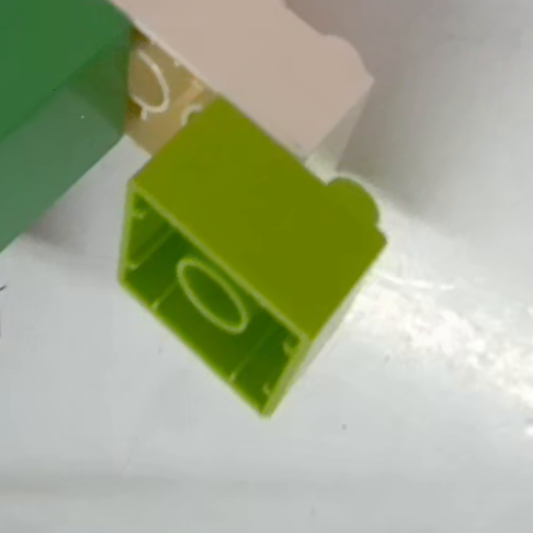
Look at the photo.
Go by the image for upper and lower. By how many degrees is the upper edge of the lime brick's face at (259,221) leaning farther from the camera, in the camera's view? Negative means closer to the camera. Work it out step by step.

Normal (right, down, forward): (0.16, -0.31, -0.94)
Result: 21

